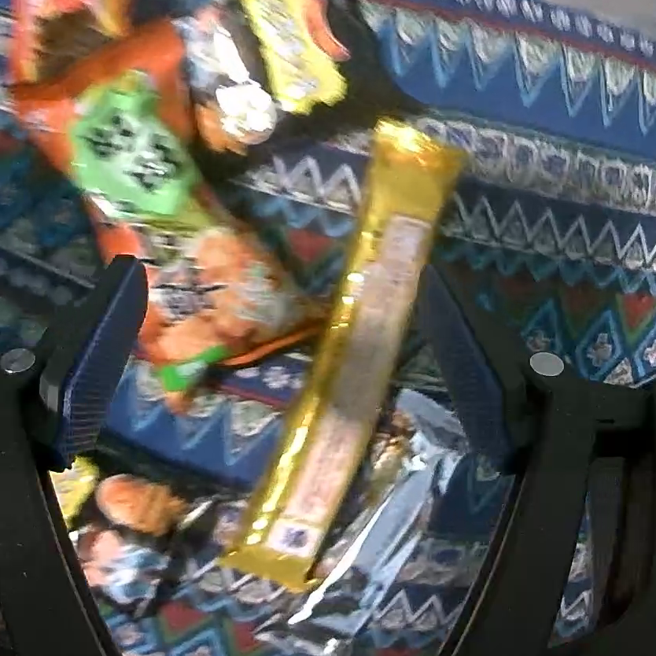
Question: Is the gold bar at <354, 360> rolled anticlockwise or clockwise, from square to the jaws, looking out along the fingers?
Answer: clockwise

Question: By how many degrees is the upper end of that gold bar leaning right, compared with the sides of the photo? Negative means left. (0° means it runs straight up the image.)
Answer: 20

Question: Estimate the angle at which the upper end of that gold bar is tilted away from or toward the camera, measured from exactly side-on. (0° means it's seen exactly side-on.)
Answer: toward by 4 degrees

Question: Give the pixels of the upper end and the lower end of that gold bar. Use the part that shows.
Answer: <426, 128> and <259, 579>

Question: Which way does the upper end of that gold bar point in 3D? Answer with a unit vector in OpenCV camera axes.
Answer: [0.33, -0.94, -0.01]

